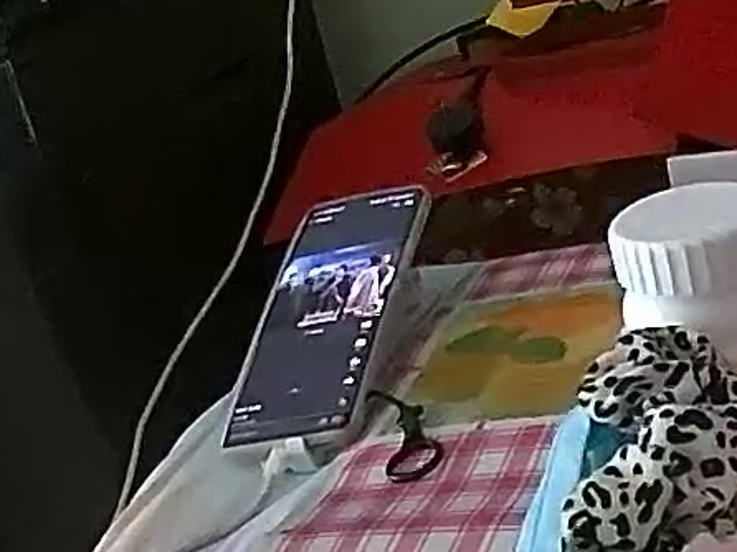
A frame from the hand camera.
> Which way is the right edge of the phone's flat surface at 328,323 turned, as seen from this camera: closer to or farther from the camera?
closer to the camera
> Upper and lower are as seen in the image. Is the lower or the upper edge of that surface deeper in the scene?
the upper edge
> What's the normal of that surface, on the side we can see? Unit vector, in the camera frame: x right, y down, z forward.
x=-0.39, y=-0.67, z=-0.64
